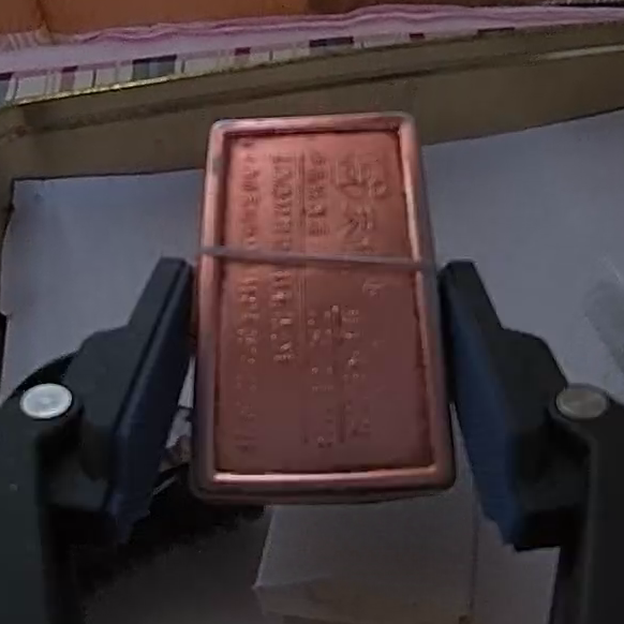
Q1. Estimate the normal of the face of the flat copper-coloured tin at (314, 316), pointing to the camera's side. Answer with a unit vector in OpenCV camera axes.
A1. [-0.02, -0.37, -0.93]

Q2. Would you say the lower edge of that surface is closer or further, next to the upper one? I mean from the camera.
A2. Closer

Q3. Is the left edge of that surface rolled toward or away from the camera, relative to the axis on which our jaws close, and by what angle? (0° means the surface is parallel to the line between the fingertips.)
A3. Away from the camera by 1 degree

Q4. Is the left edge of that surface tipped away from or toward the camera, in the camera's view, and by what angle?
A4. Away from the camera by 1 degree

